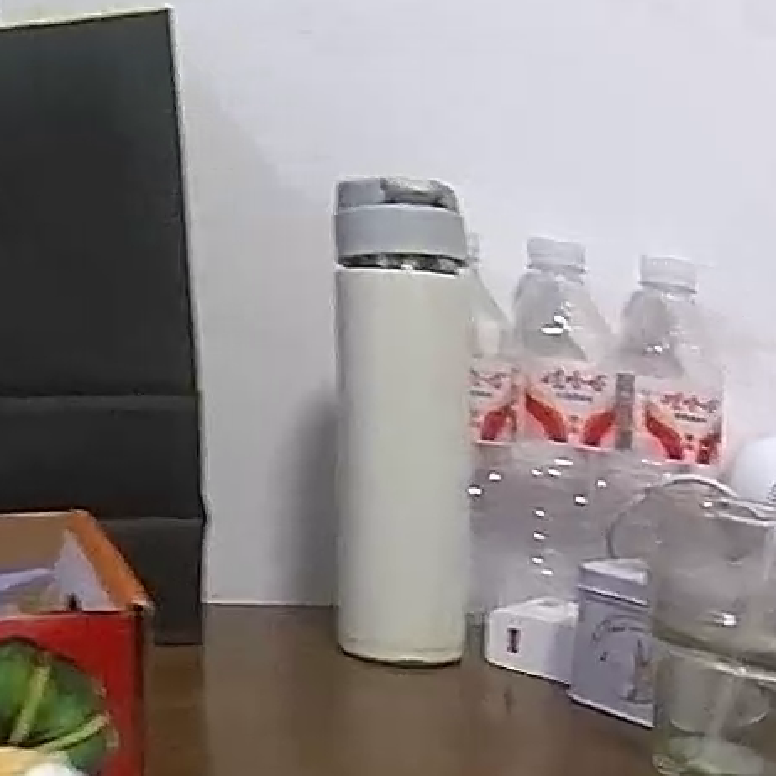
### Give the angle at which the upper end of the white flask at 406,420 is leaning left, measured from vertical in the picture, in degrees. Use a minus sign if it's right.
1

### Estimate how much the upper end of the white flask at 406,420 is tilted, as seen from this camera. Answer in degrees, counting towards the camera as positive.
2

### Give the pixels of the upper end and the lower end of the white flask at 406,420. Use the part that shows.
396,179 and 404,664

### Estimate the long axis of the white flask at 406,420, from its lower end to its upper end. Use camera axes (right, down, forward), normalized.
x=0.01, y=-1.00, z=0.00

